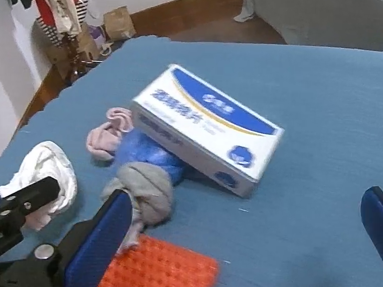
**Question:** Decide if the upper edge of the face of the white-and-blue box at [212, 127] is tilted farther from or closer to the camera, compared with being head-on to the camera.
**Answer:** farther

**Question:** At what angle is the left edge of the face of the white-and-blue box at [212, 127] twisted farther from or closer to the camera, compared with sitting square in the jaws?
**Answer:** 19 deg closer

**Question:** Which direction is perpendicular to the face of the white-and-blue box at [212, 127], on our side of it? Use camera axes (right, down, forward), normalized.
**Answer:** x=0.17, y=-0.51, z=-0.85

